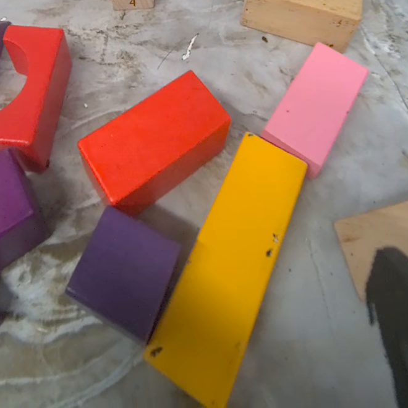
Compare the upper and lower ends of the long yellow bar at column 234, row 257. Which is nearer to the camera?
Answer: lower
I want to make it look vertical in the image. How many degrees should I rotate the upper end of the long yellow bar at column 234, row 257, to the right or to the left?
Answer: turn it 22° left
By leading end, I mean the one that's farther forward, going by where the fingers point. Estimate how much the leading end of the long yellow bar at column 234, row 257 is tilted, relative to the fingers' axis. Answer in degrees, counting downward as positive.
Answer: -25
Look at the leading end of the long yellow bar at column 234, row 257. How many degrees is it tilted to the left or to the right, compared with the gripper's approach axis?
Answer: 31° right
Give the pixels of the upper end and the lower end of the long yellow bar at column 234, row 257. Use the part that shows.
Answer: column 277, row 147 and column 182, row 389
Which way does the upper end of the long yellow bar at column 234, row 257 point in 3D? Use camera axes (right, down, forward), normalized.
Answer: [0.46, -0.84, 0.30]
